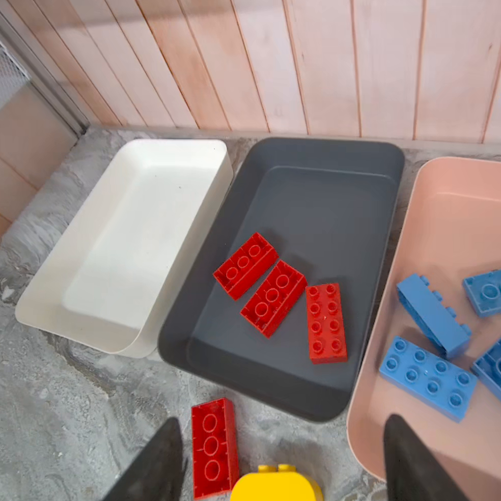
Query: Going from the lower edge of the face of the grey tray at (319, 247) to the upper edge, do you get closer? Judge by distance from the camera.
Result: No
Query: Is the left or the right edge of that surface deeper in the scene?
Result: Left
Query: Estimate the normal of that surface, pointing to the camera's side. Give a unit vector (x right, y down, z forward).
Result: x=-0.34, y=-0.52, z=-0.79
